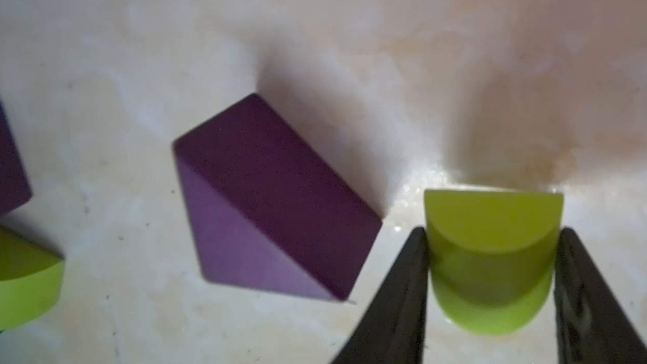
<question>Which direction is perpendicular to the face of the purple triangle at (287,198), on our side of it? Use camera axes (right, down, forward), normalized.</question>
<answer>(0.53, -0.39, -0.75)</answer>
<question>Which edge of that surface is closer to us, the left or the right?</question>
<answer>Left</answer>
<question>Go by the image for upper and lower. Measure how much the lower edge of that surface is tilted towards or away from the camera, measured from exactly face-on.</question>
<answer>Towards by 25 deg</answer>
